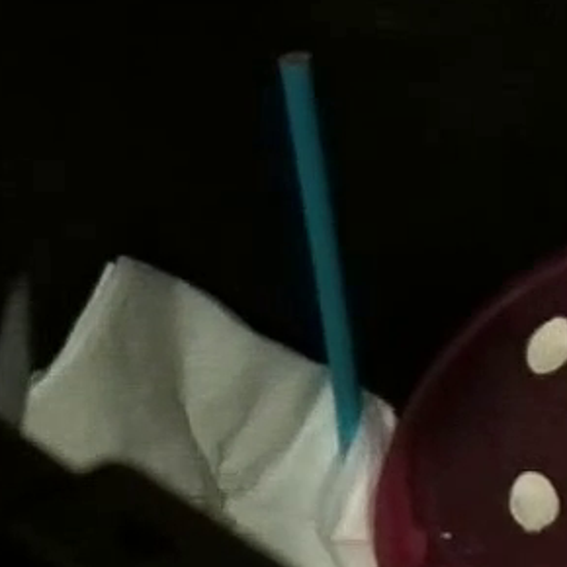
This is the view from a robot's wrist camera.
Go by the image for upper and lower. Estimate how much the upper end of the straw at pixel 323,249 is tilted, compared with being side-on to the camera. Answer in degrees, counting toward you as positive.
31
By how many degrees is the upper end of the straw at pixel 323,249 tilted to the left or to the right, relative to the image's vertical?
To the left by 9°.
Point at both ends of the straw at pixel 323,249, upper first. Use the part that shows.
292,53 and 354,450
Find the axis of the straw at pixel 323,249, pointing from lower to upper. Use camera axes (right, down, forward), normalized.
(-0.14, -0.85, -0.52)
